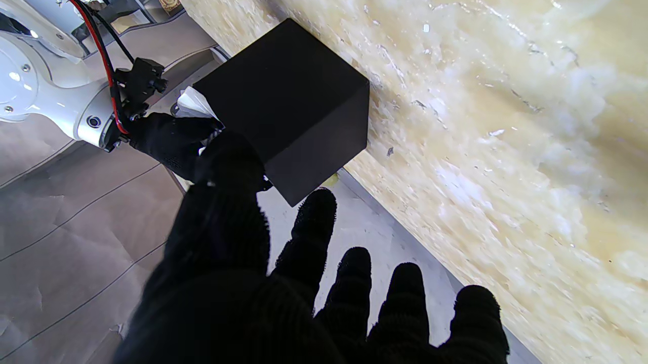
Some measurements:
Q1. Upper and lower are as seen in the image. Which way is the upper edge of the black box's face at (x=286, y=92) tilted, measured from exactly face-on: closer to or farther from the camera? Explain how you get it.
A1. Normal (right, down, forward): x=-0.10, y=-0.36, z=-0.93
Result: Farther

